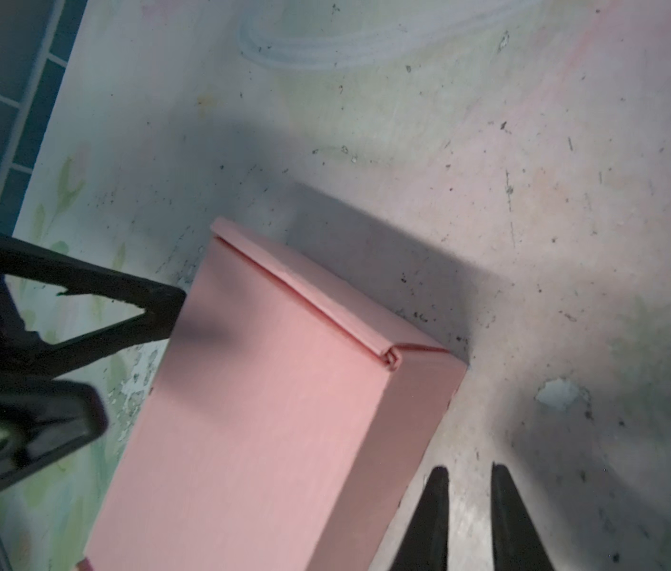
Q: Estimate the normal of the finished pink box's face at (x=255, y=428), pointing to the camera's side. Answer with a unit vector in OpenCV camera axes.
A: (-0.68, -0.15, -0.72)
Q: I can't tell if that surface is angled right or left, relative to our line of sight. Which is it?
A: left
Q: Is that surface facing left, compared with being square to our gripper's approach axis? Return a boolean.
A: true
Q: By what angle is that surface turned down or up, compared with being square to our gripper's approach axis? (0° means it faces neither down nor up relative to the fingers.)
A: 34° up
